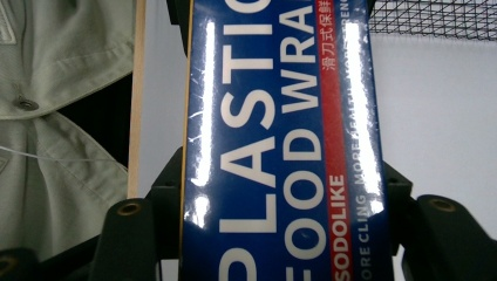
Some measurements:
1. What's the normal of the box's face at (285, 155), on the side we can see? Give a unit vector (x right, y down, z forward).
(-0.02, -0.18, -0.98)
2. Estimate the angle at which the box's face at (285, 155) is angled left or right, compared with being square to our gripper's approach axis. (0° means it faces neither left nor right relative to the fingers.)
2° left
